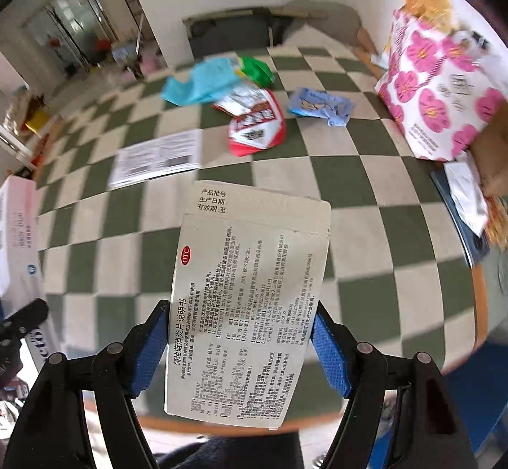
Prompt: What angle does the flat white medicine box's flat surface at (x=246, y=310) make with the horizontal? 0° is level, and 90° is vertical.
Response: 17 deg

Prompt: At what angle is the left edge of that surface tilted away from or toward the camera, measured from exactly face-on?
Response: toward by 3 deg

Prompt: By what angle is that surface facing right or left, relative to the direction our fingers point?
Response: right by 1 deg

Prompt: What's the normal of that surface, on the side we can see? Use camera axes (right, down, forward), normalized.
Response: [0.08, -0.10, -0.99]

